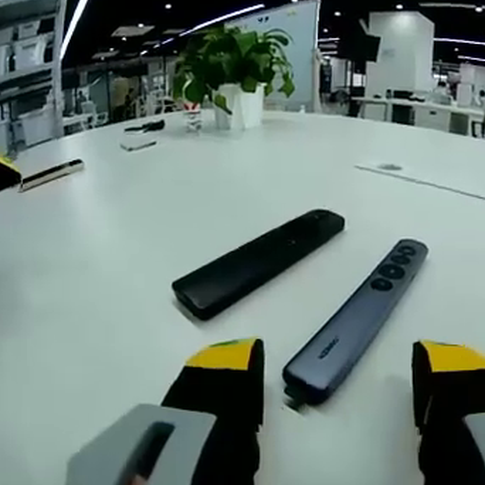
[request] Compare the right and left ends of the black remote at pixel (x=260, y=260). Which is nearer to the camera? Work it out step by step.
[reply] Ends: right (x=339, y=213); left (x=182, y=306)
Axis, left to right (right, down, forward): x=0.76, y=-0.39, z=0.52
Result: Left
